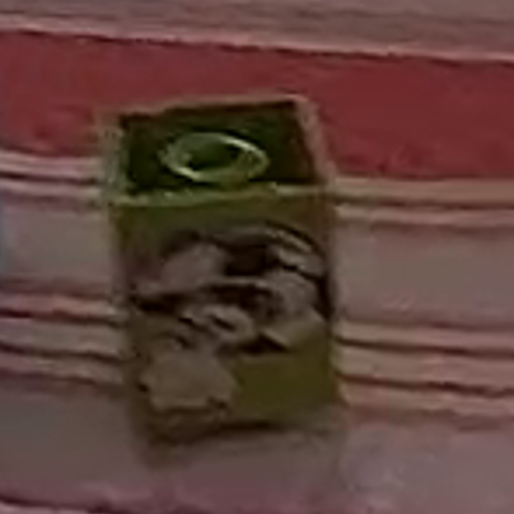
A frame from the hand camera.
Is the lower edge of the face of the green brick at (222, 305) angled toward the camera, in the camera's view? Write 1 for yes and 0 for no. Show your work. Normal (right, down, forward): [0.09, 0.51, -0.86]
Result: 0
